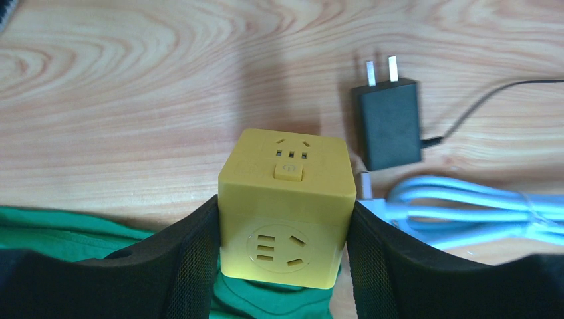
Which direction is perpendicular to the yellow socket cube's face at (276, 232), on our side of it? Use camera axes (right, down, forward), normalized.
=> (-0.10, 0.43, -0.90)
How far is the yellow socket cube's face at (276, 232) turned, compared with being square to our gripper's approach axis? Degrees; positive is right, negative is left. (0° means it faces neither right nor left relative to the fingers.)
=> -4
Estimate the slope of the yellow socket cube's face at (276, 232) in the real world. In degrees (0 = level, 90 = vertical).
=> 5 deg
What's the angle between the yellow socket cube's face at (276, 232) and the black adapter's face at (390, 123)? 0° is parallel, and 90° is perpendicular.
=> 5 deg
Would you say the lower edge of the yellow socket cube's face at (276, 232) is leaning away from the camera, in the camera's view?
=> Yep
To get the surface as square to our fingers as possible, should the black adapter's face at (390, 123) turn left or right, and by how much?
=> Turn it 2 deg right
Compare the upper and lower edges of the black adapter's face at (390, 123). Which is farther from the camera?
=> Lower
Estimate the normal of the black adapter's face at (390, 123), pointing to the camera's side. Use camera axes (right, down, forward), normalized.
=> (-0.06, 0.36, -0.93)
